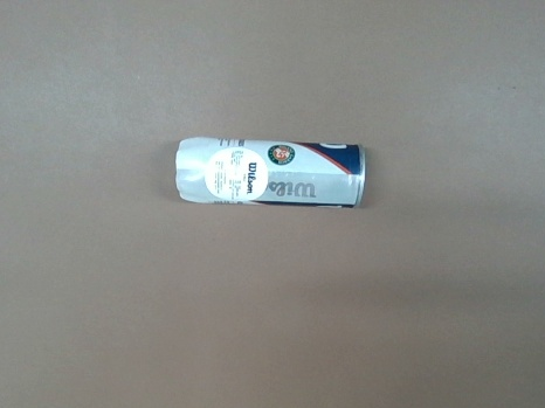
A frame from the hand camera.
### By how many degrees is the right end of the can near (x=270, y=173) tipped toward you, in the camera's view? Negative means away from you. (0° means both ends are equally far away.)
0

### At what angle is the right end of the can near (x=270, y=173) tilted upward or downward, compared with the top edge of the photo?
down by 3°

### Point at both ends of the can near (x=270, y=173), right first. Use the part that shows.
(x=364, y=179) and (x=175, y=169)

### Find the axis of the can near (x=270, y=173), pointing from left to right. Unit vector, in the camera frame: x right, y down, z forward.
x=1.00, y=0.05, z=0.01

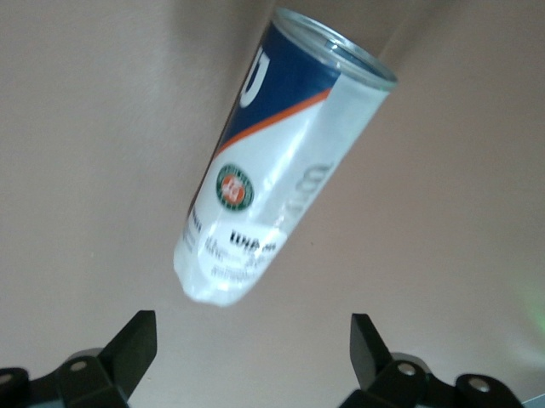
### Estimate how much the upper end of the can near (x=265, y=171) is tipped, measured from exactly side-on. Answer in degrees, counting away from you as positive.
-36

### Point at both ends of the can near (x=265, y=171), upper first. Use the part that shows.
(x=336, y=32) and (x=198, y=302)

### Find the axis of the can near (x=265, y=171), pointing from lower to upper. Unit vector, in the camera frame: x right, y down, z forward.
x=0.41, y=-0.72, z=-0.55

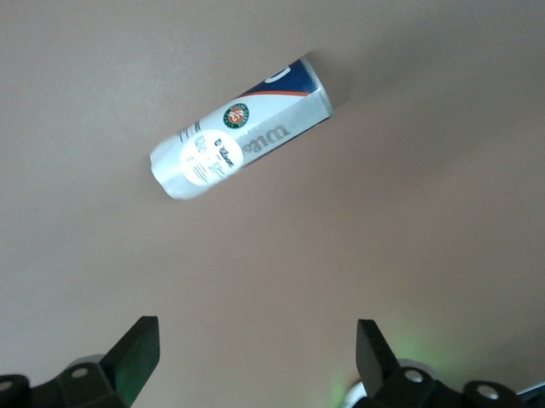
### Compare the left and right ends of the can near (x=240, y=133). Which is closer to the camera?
right

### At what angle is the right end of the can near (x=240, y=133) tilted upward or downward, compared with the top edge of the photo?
up by 31°

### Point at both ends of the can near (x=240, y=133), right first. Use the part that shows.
(x=322, y=84) and (x=158, y=182)

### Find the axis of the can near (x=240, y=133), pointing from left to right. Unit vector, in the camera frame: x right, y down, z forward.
x=0.86, y=-0.48, z=-0.16

